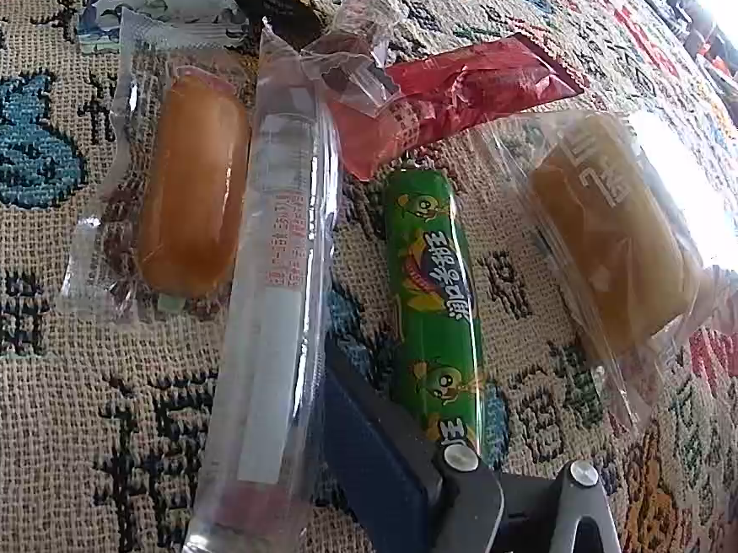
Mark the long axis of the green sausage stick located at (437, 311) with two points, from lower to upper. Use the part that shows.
(444, 458) and (411, 166)
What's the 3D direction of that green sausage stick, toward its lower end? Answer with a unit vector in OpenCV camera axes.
(0.09, 0.86, -0.50)
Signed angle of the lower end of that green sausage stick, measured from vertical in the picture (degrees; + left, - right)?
-6
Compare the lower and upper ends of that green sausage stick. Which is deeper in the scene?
Upper
